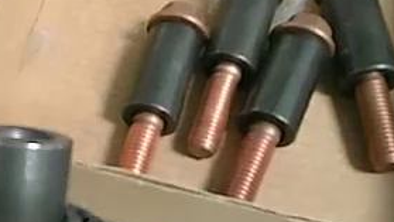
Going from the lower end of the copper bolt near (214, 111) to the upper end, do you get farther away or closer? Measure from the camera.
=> Farther away.
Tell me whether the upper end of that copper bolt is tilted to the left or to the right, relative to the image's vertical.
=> Right.
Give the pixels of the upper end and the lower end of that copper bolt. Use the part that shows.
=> (231, 63) and (197, 158)
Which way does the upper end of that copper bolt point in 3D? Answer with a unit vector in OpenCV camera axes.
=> (0.30, -0.83, 0.46)
